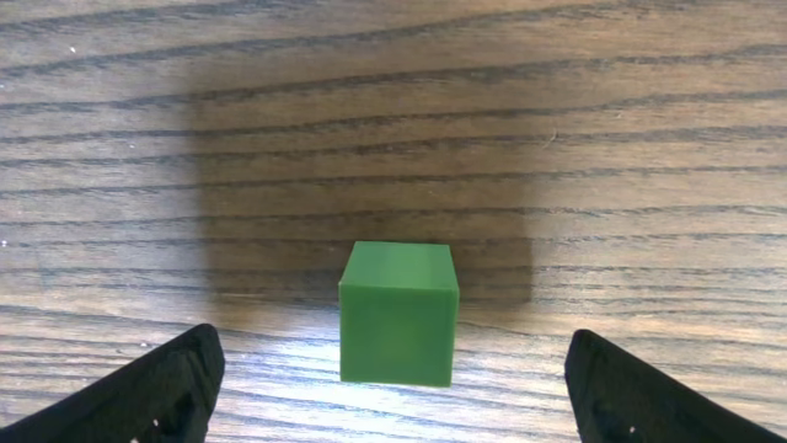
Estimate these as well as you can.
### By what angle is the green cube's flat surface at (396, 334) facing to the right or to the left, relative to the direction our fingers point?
1 degree left

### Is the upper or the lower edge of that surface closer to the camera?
upper

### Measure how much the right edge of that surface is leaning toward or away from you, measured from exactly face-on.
2 degrees toward

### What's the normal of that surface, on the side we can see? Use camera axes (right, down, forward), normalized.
x=-0.04, y=0.25, z=-0.97

